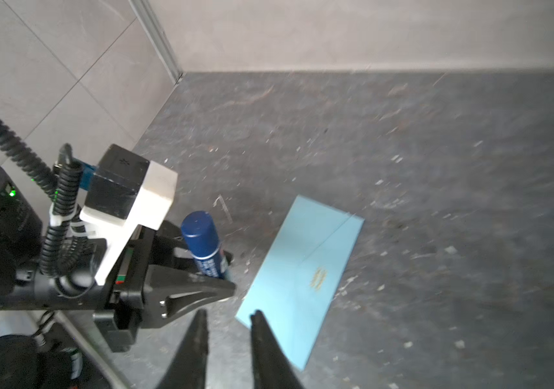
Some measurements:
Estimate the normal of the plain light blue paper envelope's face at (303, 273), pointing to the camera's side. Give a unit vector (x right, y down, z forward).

x=-0.15, y=-0.49, z=-0.86

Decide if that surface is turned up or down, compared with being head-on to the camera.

Up

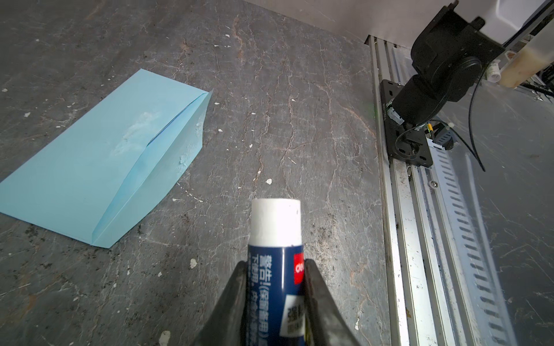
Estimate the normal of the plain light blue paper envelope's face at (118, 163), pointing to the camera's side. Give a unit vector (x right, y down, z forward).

x=0.17, y=-0.51, z=-0.84

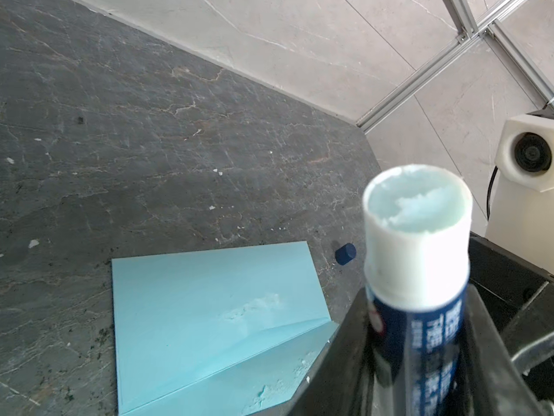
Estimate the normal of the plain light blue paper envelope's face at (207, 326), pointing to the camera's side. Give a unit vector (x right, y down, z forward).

x=0.58, y=-0.49, z=-0.65

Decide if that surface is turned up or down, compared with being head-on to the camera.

Up

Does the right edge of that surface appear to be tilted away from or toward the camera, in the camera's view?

Away

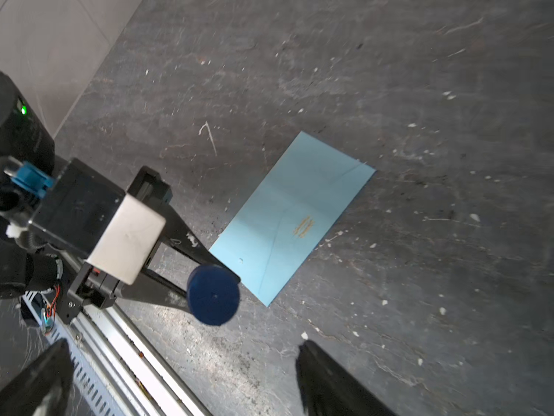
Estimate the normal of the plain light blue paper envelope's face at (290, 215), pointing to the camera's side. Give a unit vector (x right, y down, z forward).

x=-0.05, y=-0.29, z=-0.96

